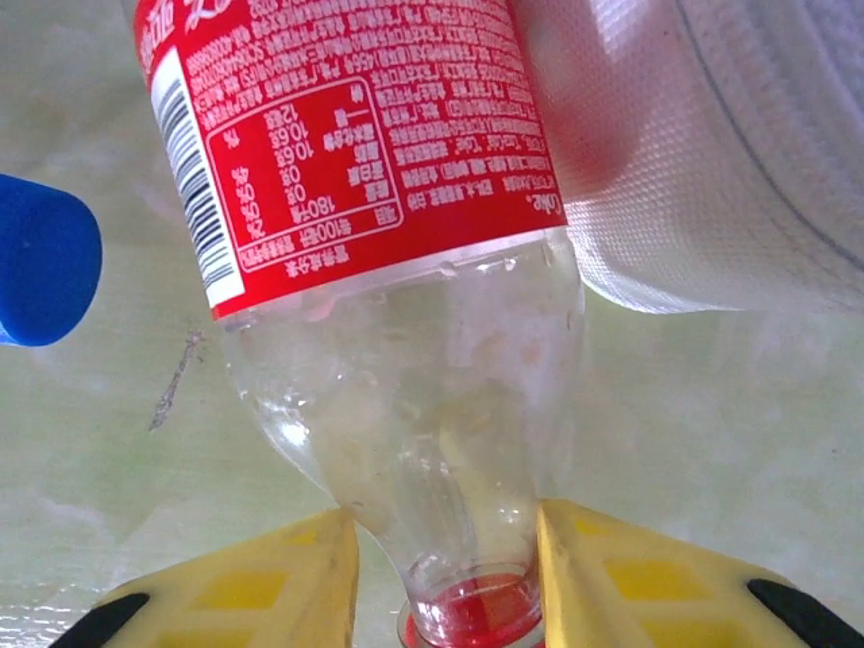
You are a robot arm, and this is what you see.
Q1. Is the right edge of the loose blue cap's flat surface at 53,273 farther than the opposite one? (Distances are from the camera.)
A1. yes

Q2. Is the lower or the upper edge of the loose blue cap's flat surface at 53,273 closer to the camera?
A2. upper

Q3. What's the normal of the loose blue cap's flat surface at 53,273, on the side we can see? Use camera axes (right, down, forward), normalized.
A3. [0.97, 0.25, -0.09]

